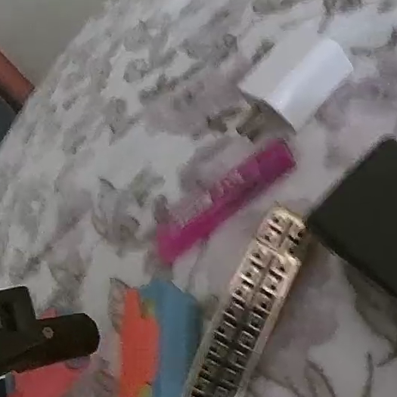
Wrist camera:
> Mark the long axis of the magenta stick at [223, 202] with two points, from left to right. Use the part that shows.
[159, 259] and [291, 148]
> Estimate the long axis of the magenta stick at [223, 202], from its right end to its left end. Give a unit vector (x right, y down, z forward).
(-0.72, 0.59, 0.36)
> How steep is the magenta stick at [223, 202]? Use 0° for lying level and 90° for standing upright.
1°.
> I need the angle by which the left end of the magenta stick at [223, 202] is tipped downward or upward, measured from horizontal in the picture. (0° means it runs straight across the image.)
Downward by 40°.
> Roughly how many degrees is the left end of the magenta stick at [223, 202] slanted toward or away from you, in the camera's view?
Away from me by 19°.
